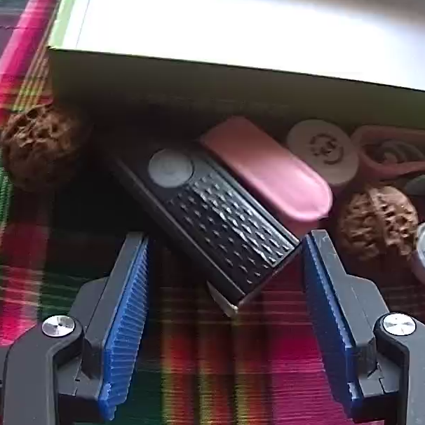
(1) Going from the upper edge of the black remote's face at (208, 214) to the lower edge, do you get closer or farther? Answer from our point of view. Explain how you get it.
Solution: Normal (right, down, forward): (0.09, -0.46, -0.88)
Result: closer
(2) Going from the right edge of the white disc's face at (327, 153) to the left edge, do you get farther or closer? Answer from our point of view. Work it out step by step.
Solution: Normal (right, down, forward): (0.21, -0.42, -0.88)
Result: closer
